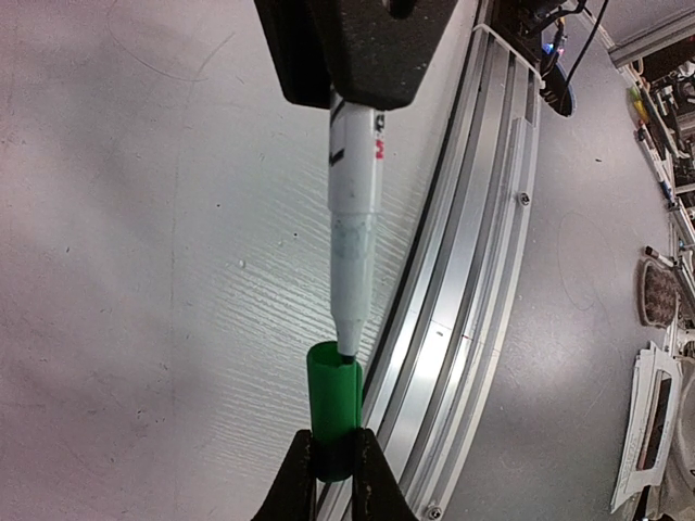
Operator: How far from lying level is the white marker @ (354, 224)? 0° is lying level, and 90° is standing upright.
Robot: 26°
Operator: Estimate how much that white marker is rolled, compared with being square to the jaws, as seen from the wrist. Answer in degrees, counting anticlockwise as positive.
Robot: -1
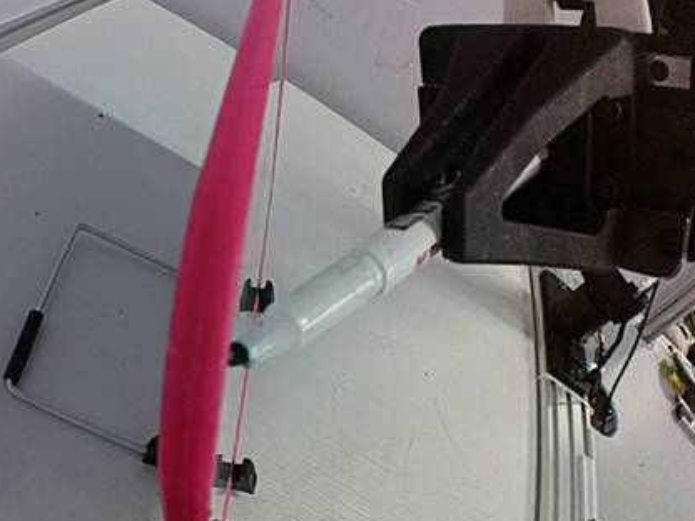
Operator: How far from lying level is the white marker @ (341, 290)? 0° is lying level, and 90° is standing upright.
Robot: 16°
